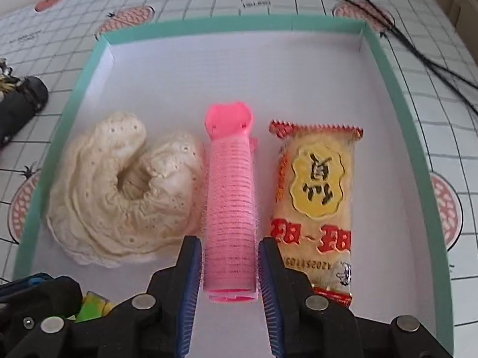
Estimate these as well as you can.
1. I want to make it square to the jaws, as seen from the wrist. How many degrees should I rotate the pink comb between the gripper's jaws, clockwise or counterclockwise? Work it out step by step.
Ends: upper x=230, y=102; lower x=230, y=301
Axis, lower to upper (right, down, forward): (-0.01, -0.90, 0.44)
Fingers: (-0.05, -0.30, 0.95)
Result: turn it 1 deg counterclockwise
